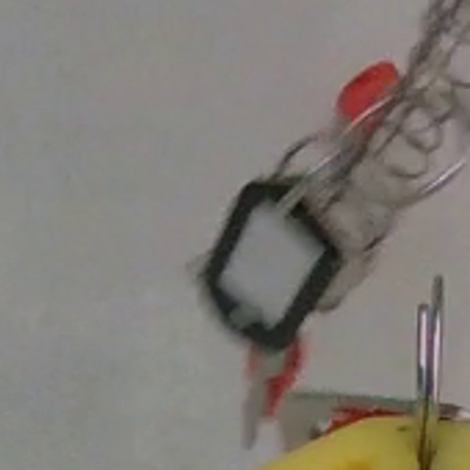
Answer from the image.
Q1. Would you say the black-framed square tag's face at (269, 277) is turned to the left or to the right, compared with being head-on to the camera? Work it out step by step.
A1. Normal (right, down, forward): x=-0.62, y=0.44, z=-0.65
Result: Left.

